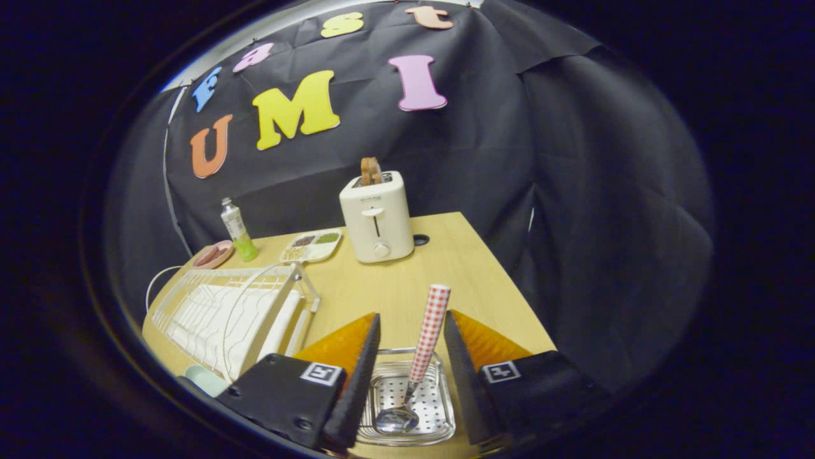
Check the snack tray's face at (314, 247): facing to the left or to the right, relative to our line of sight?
To the left
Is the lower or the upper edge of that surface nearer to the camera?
The lower edge
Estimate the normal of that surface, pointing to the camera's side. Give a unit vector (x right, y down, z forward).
x=-0.15, y=-0.88, z=-0.44
